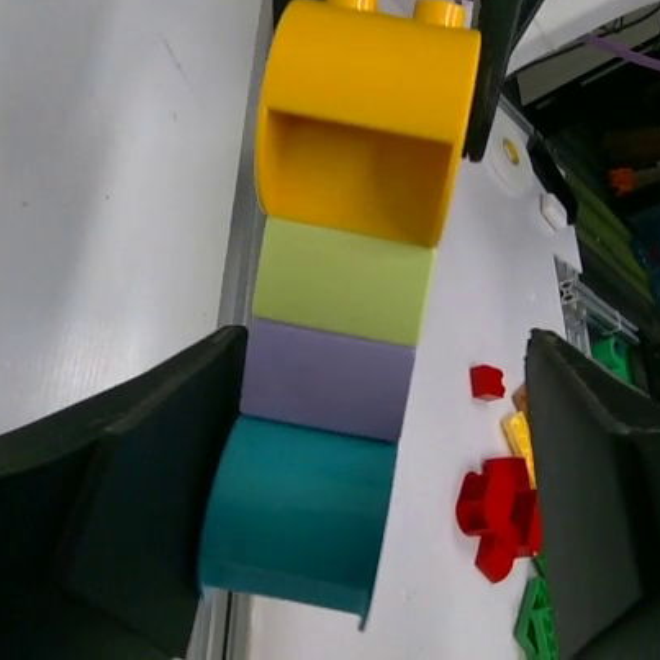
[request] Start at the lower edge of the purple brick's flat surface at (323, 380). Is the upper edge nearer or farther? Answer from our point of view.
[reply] Nearer.
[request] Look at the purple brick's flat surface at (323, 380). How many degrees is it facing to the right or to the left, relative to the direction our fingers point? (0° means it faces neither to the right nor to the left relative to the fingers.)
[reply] Right by 3 degrees.
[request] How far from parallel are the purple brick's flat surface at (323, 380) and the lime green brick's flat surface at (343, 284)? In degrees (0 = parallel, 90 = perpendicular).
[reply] 1 degree.
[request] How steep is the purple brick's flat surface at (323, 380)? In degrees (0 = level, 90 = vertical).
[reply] 59 degrees.
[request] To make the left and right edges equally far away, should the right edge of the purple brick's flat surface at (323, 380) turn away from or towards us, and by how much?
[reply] Turn it away from us by 5 degrees.
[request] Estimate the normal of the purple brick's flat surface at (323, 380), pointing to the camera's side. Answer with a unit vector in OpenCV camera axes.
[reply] (-0.08, 0.23, -0.97)
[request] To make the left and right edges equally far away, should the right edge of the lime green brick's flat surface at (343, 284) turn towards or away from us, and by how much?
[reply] Turn it away from us by 4 degrees.
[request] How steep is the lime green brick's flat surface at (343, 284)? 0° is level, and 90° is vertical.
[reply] 59 degrees.
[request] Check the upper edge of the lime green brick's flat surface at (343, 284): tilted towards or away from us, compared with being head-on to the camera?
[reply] Towards.
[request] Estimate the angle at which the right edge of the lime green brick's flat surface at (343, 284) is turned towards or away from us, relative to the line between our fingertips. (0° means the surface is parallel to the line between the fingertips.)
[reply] Away by 2 degrees.
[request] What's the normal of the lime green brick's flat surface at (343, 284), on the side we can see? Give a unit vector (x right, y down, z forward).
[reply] (-0.09, 0.25, -0.96)
